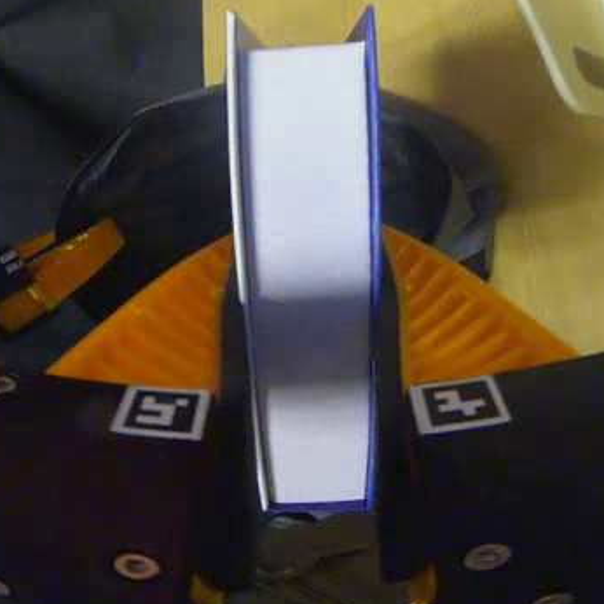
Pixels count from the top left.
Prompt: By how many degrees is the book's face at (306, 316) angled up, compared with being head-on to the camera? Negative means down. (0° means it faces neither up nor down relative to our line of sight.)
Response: -18

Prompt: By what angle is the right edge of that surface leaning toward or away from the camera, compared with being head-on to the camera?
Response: 0 degrees

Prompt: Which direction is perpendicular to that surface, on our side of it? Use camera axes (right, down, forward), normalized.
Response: x=0.00, y=0.28, z=-0.96

